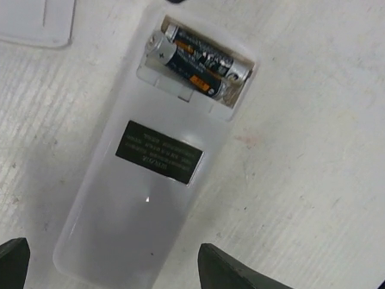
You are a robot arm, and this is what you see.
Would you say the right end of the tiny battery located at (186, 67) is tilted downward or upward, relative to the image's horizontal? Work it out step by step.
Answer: Ends: right (222, 94); left (149, 39)
Result: downward
